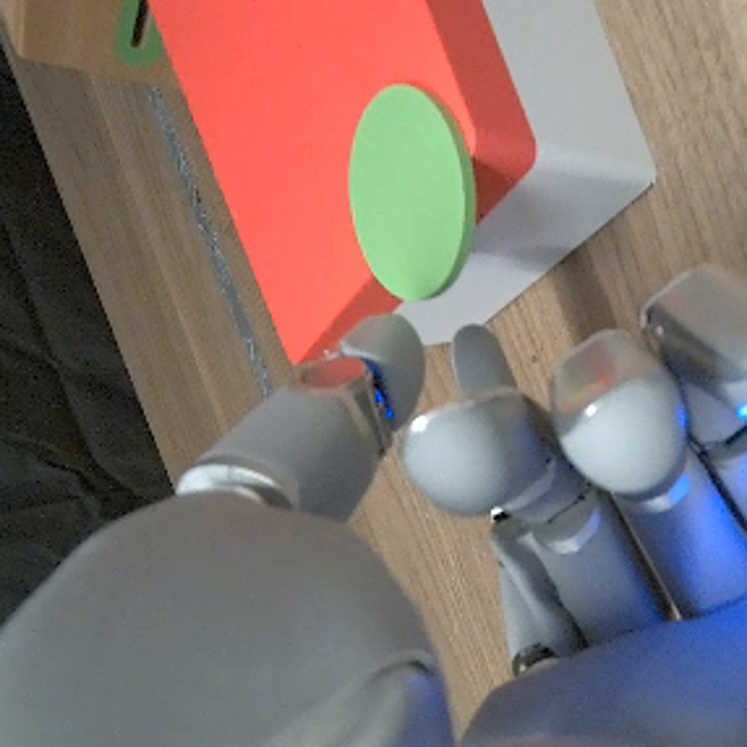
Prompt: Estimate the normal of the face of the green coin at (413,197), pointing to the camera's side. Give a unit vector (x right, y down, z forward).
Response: x=-0.81, y=0.14, z=-0.57

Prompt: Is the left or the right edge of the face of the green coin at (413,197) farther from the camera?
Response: the left edge

